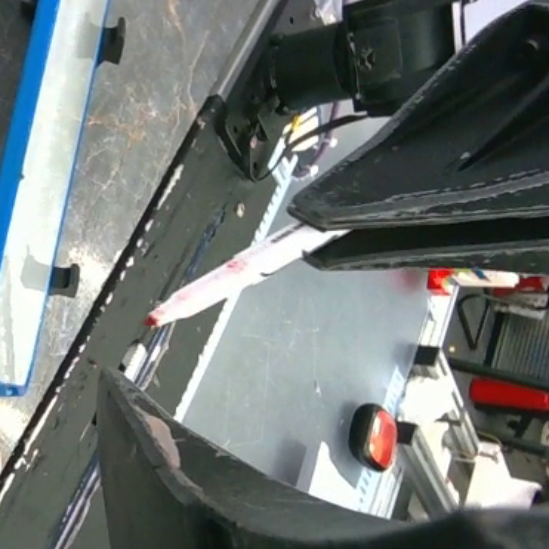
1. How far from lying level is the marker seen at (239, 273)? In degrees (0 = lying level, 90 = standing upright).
36 degrees.
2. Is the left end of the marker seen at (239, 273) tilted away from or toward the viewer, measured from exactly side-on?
Toward.
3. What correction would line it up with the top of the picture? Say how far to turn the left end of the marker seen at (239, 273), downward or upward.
Turn it 29 degrees up.
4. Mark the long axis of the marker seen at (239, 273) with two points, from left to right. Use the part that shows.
(147, 324) and (341, 217)
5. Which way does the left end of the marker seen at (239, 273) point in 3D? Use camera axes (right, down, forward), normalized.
(-0.83, 0.49, -0.28)
